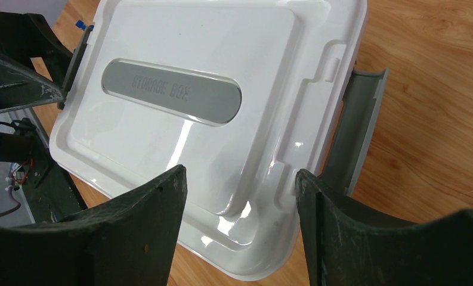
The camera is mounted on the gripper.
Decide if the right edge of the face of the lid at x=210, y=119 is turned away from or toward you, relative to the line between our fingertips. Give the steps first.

Normal (right, down, forward): (-0.50, -0.18, -0.85)
Line between the fingertips: (1.00, -0.01, -0.07)
Result: toward me

